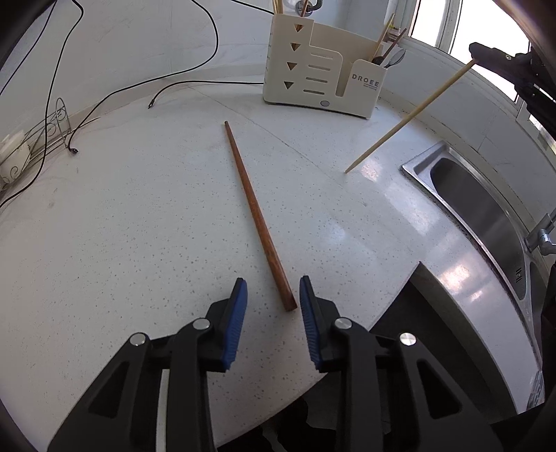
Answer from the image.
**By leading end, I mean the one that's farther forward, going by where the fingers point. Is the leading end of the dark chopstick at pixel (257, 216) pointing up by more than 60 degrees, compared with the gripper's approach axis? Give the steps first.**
Ends: upper (225, 121); lower (292, 310)
Axis, lower to upper (right, down, forward): [-0.32, -0.77, 0.55]
Fingers: [-0.03, -0.23, 0.97]
Result: no

